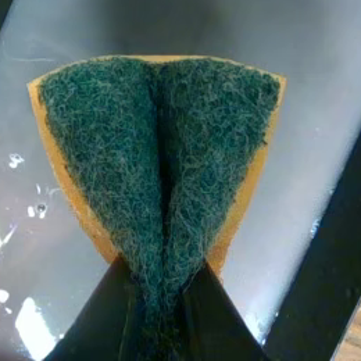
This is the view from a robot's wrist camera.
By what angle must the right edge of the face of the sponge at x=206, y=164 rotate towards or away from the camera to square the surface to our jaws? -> turn it towards the camera by 2°
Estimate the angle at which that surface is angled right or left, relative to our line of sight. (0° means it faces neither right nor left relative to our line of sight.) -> right by 8°
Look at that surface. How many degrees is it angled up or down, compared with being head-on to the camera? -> up by 22°
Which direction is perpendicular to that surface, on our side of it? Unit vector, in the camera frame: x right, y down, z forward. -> x=0.08, y=-0.34, z=-0.94
